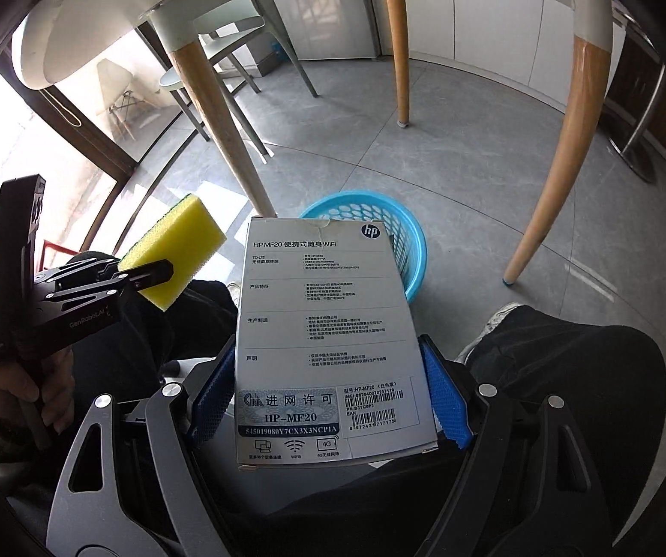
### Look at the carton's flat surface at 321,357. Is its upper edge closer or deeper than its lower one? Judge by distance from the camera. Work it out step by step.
Normal (right, down, forward): x=0.13, y=-0.51, z=-0.85
Result: Deeper.

